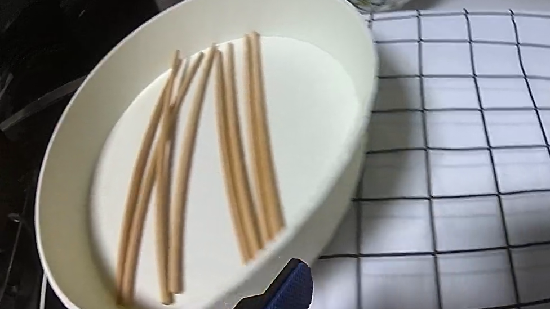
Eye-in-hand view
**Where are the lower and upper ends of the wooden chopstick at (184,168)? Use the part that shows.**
(176,294) and (215,45)

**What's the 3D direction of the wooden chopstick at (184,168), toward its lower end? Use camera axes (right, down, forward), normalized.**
(-0.01, 0.81, -0.59)

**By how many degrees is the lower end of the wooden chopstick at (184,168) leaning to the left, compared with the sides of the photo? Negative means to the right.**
9

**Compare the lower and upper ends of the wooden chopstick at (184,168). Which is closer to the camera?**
lower

